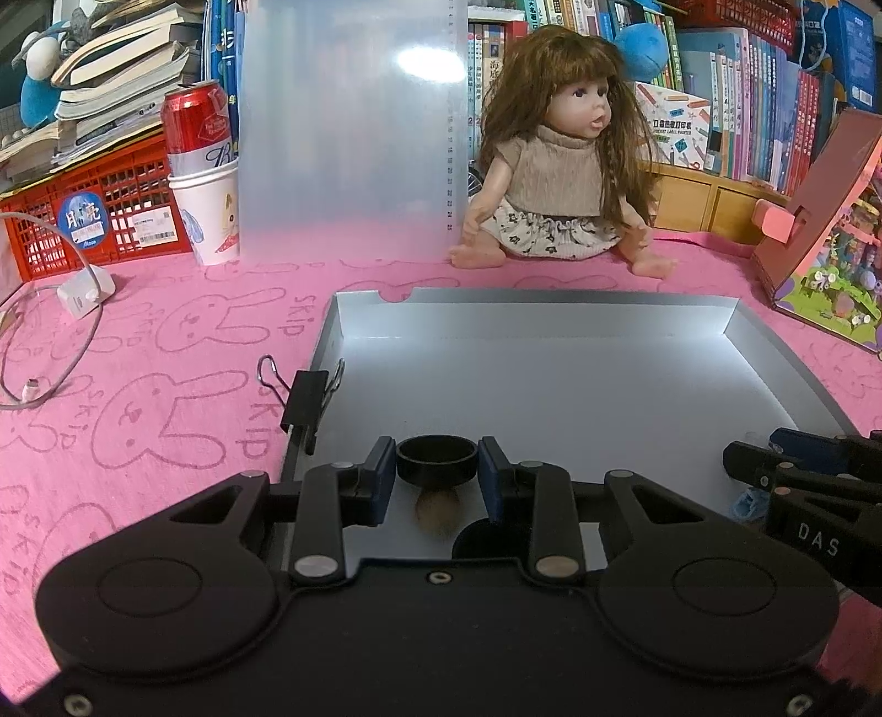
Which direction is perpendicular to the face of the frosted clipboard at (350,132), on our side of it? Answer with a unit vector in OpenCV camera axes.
x=0.03, y=0.34, z=-0.94
